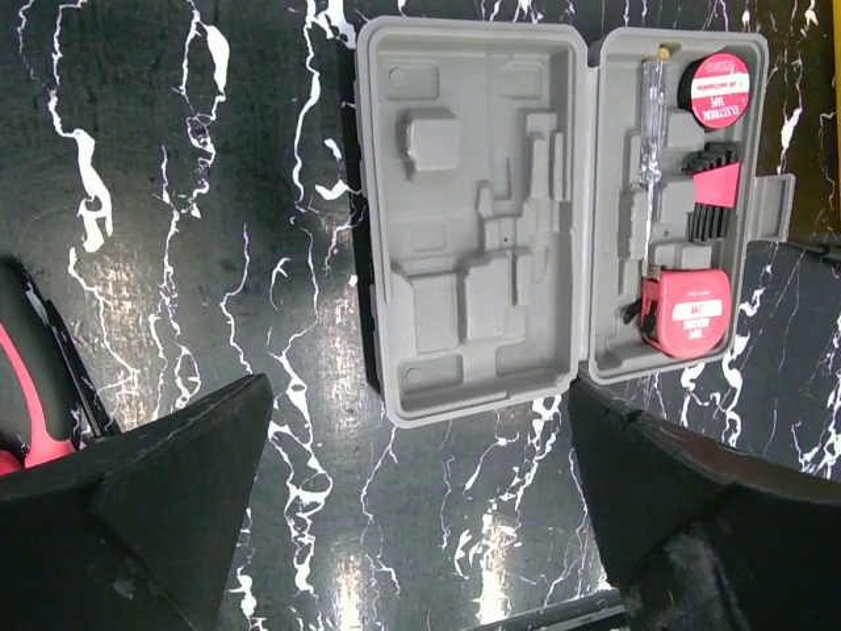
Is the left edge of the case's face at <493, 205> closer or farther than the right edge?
closer
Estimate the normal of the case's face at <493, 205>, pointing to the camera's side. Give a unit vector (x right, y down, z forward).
[0.26, 0.22, -0.94]
